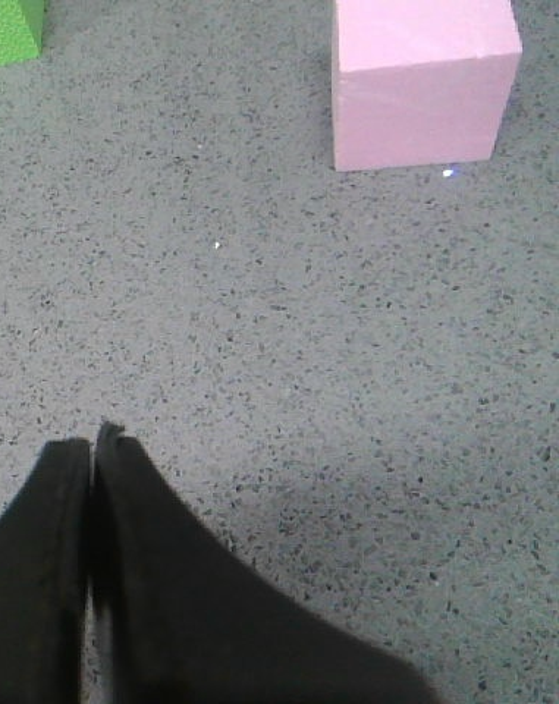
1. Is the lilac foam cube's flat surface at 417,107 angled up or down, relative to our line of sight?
down
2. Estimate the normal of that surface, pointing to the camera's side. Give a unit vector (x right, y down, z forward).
[-0.01, 0.90, -0.44]
